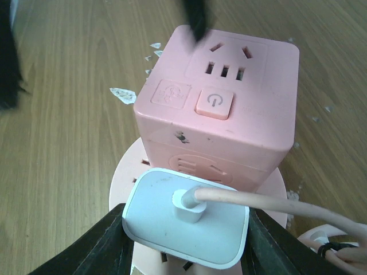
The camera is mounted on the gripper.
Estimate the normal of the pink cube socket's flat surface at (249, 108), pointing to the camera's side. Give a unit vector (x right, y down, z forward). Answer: (-0.04, -0.48, -0.88)
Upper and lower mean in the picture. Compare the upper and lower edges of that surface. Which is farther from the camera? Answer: upper
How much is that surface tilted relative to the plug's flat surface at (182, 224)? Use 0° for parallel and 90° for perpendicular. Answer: 2°
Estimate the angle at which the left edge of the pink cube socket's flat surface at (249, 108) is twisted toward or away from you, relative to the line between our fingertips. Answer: 2° away
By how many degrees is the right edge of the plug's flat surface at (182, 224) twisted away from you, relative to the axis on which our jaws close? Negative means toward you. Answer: -1
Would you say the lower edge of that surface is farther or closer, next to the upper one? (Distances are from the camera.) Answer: closer
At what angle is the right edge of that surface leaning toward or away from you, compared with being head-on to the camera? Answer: 2° toward
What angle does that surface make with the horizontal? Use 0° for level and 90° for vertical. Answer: 9°
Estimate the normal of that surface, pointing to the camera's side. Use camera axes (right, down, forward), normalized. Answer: (-0.02, -0.50, -0.86)
